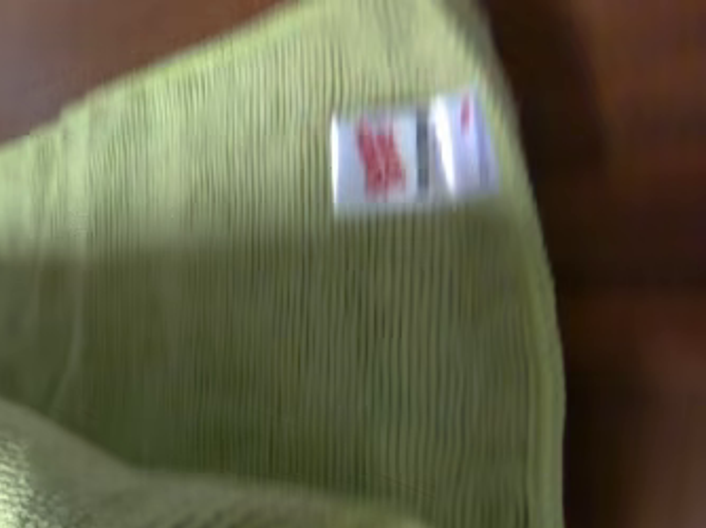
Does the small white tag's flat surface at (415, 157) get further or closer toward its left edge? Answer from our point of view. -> Further.
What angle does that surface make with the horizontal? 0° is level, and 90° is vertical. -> 3°.
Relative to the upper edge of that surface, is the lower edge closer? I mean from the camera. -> Yep.
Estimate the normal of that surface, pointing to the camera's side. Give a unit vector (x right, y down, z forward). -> [-0.47, -0.14, -0.87]
